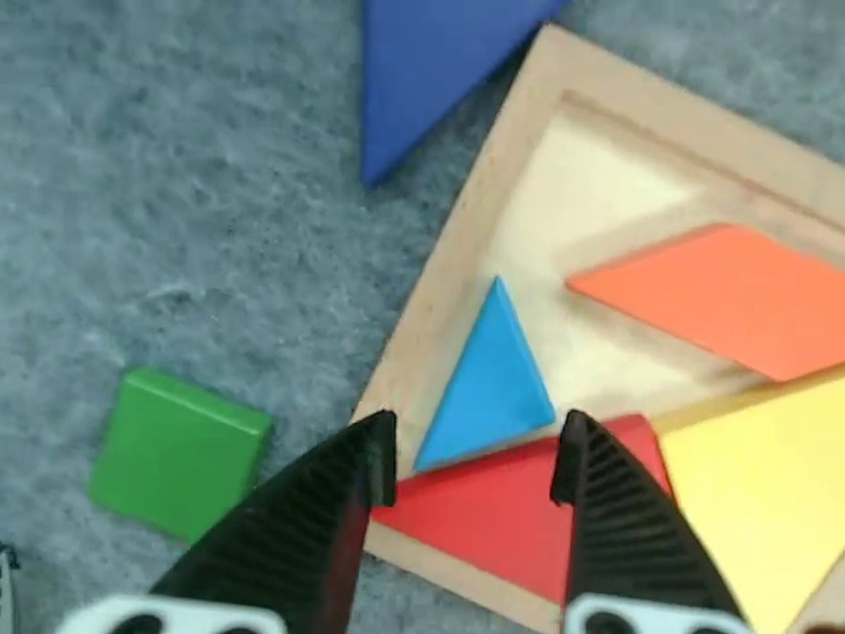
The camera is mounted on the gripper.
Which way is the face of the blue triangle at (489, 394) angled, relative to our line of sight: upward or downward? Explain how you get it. Normal (right, down, forward): [-0.12, 0.20, -0.97]
Result: downward
